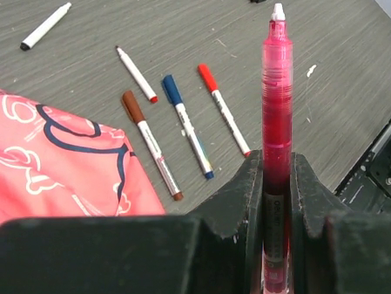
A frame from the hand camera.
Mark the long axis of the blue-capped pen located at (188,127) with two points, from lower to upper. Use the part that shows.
(210,178) and (165,75)
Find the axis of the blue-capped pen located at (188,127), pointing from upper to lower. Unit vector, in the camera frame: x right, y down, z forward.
(0.39, 0.89, -0.23)
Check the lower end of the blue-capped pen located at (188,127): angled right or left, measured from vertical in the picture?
right
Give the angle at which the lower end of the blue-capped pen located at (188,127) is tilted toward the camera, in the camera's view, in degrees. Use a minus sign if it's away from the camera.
17
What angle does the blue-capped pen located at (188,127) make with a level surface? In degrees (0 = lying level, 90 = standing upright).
1°
